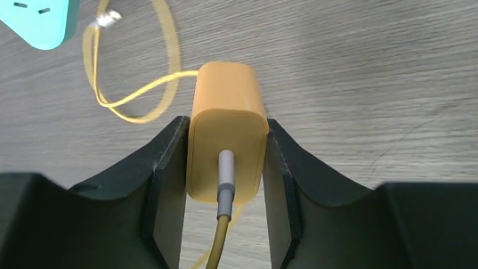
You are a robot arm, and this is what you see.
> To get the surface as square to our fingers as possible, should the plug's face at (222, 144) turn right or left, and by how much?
turn it left by 4 degrees
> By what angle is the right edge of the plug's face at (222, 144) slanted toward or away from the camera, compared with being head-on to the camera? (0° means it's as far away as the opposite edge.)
away by 3 degrees
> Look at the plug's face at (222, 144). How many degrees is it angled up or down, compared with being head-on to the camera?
down by 32 degrees
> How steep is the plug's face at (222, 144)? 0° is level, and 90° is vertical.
39 degrees
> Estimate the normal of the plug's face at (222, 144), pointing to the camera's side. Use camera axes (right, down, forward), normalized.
x=0.08, y=0.51, z=-0.86
